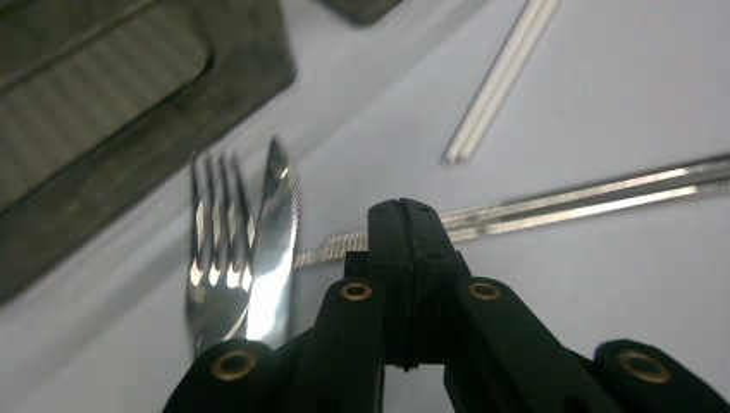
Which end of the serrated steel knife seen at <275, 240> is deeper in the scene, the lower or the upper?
Upper

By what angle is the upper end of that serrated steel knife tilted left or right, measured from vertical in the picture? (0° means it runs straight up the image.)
Right by 6 deg

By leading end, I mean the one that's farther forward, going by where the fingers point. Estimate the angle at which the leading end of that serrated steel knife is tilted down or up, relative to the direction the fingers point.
Up by 47 deg

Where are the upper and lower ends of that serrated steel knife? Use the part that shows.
<285, 139> and <264, 346>

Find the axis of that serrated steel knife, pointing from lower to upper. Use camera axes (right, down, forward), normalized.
x=-0.01, y=-0.90, z=0.43

